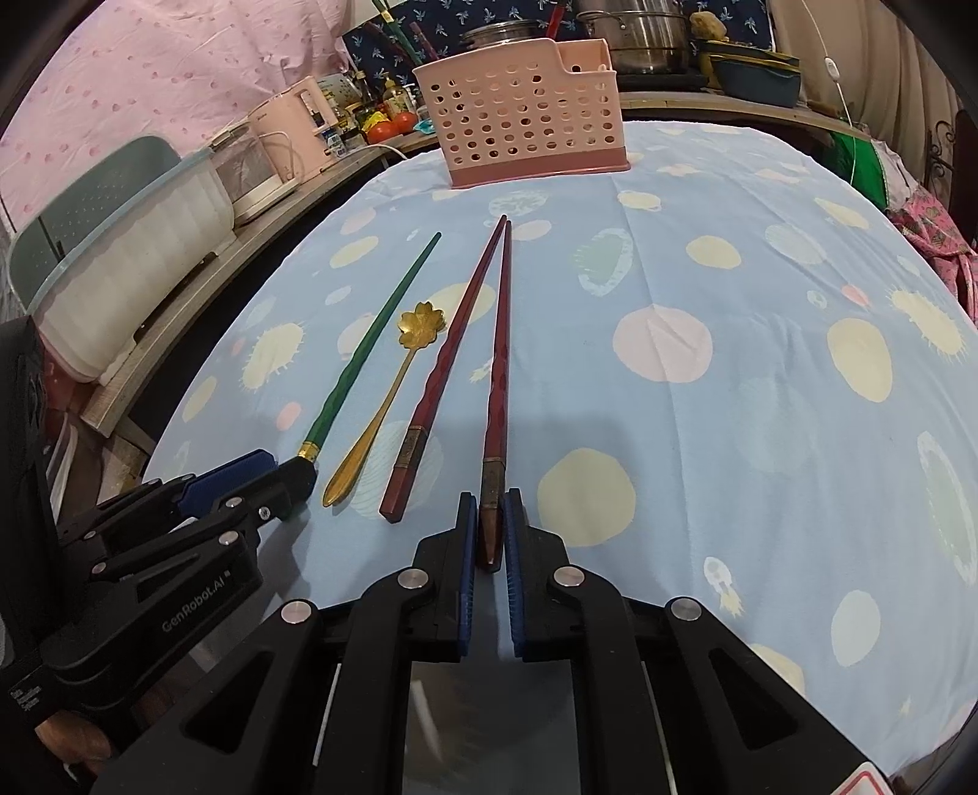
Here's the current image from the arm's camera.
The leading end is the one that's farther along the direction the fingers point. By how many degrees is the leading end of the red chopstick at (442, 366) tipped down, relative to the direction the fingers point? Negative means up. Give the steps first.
Ends: upper (504, 215); lower (387, 521)
Axis, lower to upper (right, down, forward): x=0.20, y=-0.78, z=0.60
Fingers: x=0.00, y=-0.22, z=0.98
Result: -40

